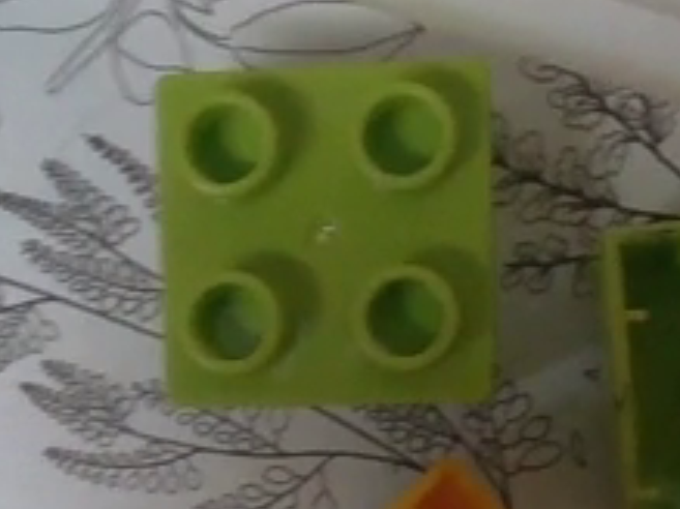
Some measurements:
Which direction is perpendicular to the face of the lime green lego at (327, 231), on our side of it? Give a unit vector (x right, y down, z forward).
(-0.10, -0.13, -0.99)
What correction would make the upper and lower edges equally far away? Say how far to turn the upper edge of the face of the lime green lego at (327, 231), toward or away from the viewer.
Turn it 8 degrees toward the viewer.
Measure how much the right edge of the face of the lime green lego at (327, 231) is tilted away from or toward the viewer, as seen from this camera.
6 degrees toward.
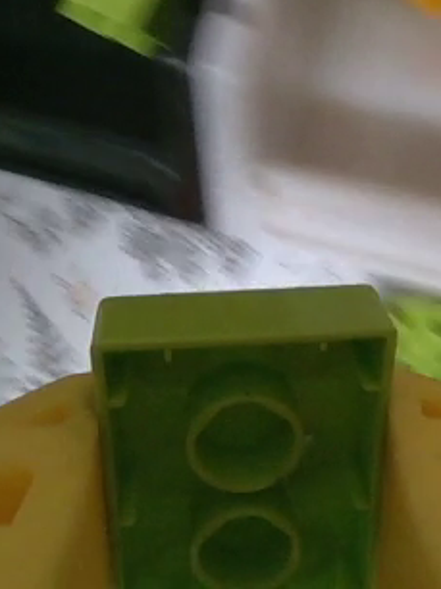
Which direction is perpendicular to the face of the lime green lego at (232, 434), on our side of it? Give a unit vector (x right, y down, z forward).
(0.04, 0.45, -0.89)
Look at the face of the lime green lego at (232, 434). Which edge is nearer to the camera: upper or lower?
Upper.
